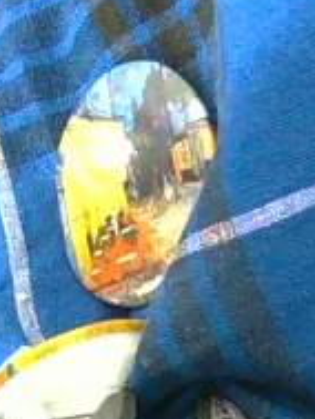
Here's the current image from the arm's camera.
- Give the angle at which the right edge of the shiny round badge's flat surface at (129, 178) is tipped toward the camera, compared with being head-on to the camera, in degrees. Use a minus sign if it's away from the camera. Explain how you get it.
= Normal (right, down, forward): [-0.62, -0.10, -0.78]
Result: 40
